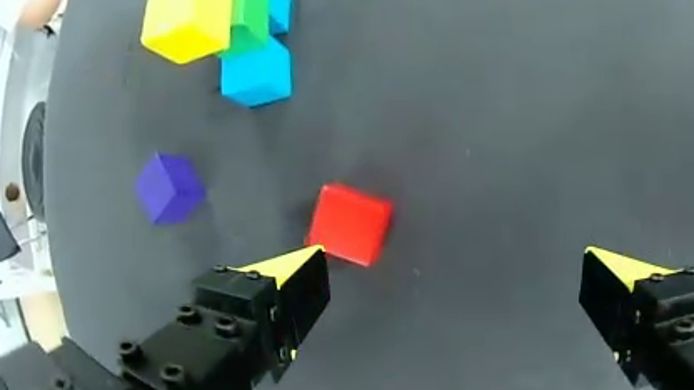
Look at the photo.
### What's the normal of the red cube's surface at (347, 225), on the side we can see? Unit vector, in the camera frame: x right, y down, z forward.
x=-0.25, y=0.02, z=-0.97

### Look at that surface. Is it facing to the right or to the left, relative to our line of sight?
to the left

